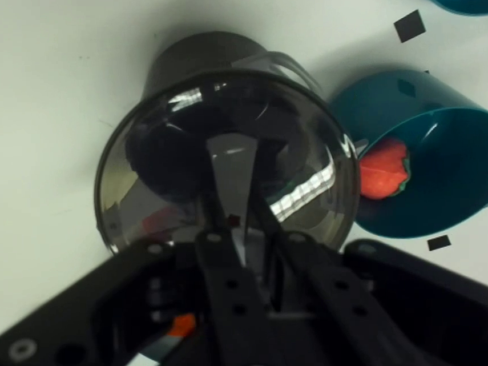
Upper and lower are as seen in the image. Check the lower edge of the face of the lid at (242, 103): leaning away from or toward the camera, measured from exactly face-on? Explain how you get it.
Normal (right, down, forward): [0.16, 0.36, -0.92]
Result: away
